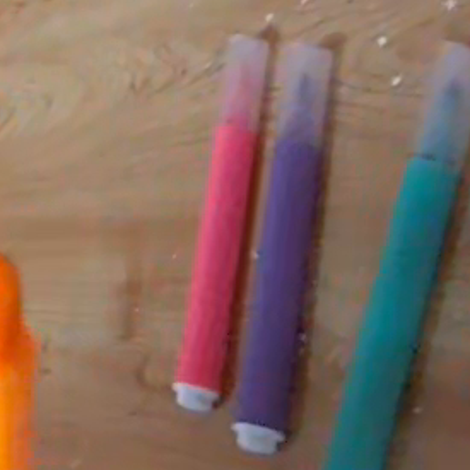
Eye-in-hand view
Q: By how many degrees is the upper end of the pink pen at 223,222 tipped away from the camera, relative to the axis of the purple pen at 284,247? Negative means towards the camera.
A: 1
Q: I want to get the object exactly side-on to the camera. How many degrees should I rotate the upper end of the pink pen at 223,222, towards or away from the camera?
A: Turn it towards the camera by 22 degrees.
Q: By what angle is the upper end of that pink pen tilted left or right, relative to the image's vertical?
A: Right by 8 degrees.
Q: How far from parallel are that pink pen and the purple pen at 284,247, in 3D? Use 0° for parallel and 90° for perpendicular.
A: 1 degree.
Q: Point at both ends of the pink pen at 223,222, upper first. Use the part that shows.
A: 250,35 and 195,411
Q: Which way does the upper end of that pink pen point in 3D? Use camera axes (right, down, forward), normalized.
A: (0.15, -0.92, 0.35)
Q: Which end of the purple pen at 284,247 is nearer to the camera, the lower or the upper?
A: Lower.
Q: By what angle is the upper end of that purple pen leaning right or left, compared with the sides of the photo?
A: Right by 7 degrees.
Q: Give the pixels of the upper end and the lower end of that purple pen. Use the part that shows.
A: 310,44 and 258,454
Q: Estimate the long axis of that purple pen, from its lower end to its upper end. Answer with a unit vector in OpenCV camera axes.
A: (0.15, -0.93, 0.33)
